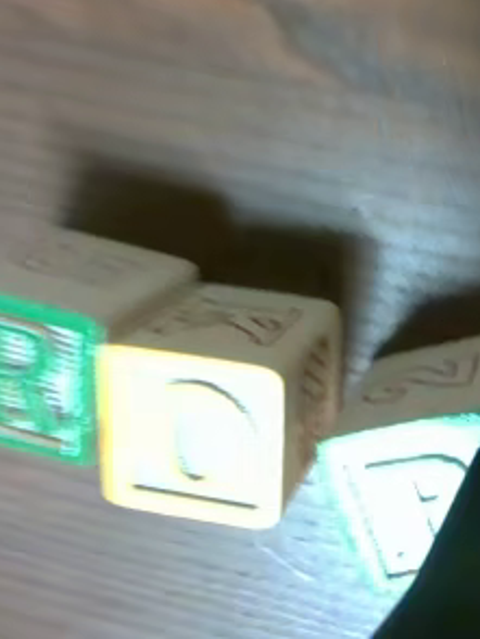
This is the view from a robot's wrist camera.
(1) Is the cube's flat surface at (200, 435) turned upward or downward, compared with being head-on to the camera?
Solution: Down
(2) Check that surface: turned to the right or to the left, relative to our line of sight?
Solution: Left
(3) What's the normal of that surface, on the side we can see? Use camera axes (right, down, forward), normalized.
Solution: x=-0.42, y=0.35, z=-0.84
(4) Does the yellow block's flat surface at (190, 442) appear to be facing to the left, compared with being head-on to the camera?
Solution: Yep
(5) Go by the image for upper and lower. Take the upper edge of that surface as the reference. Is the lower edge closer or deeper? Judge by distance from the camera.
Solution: Deeper
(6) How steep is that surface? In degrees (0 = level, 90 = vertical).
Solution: 0 deg
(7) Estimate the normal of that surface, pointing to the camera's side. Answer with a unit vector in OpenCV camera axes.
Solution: x=-0.42, y=0.35, z=-0.84
